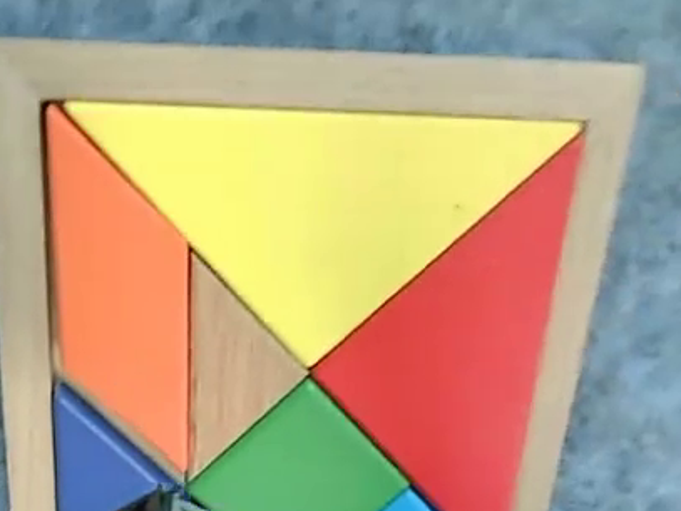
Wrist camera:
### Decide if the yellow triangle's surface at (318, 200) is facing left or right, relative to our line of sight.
right

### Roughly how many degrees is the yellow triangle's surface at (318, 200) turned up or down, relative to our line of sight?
3° down

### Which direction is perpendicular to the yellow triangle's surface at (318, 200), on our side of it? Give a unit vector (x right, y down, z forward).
x=0.26, y=0.11, z=-0.96

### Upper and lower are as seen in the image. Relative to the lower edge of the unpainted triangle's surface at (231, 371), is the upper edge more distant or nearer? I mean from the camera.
nearer

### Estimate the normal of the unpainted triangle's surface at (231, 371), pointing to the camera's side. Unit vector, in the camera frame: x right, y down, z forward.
x=0.22, y=0.13, z=-0.97

